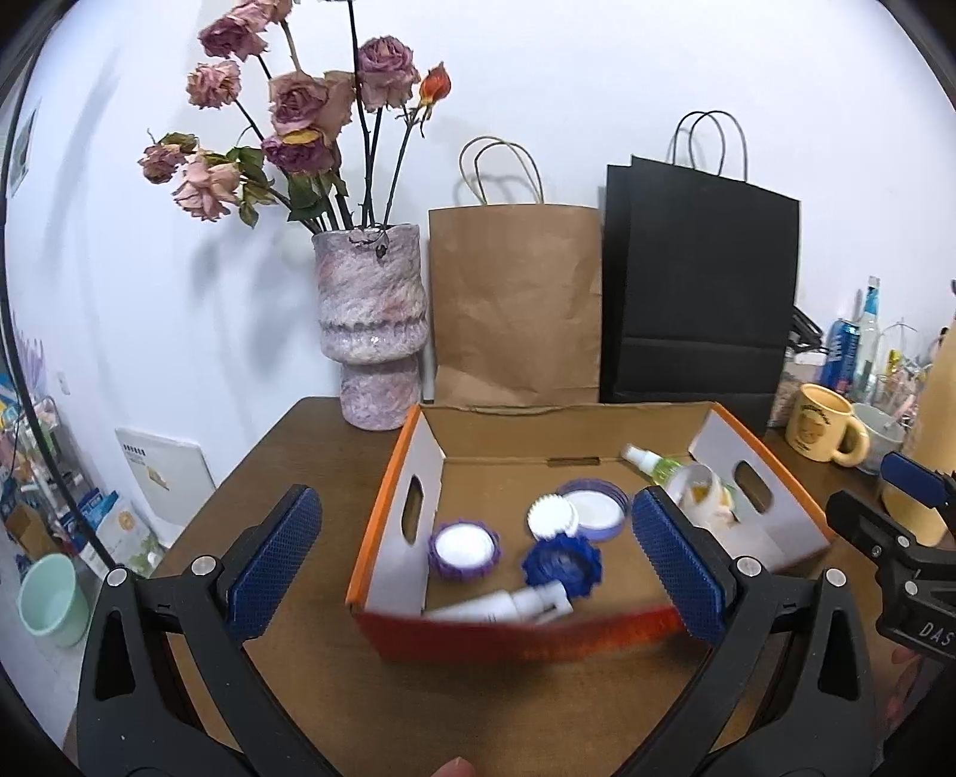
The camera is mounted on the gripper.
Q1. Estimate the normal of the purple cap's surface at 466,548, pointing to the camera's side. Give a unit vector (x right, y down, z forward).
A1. [0.02, -0.87, -0.50]

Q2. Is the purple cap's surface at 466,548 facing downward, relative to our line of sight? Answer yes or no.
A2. No.

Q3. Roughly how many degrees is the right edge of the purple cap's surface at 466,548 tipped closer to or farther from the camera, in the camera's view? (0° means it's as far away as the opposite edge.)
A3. 0 degrees.

